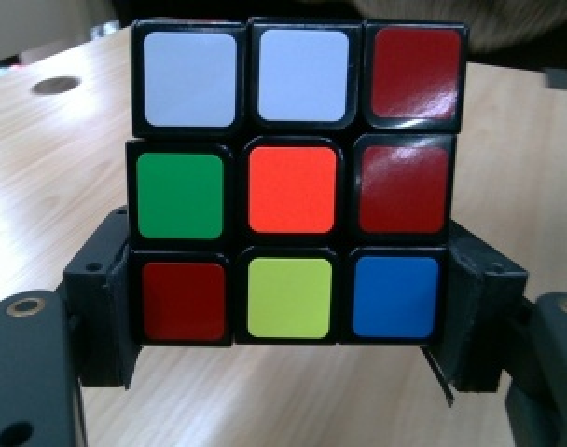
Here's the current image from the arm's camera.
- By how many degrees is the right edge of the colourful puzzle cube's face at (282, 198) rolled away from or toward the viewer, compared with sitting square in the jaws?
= 2° toward the viewer
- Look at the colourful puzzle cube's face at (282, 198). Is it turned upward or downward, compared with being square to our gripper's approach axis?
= Upward
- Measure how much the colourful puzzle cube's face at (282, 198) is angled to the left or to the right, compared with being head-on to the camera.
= 5° to the right
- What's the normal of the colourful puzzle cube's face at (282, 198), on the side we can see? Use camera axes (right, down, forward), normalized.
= x=0.09, y=0.15, z=-0.98
